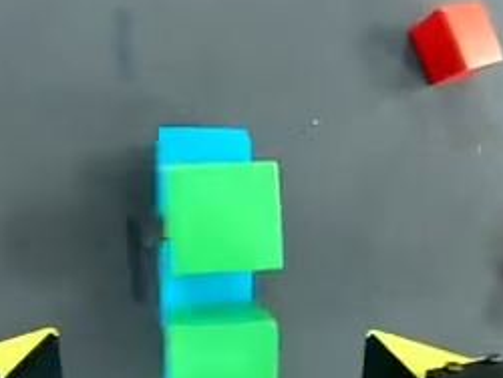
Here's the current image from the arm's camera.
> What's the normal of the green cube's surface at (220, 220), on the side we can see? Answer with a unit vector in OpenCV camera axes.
(0.18, -0.04, -0.98)
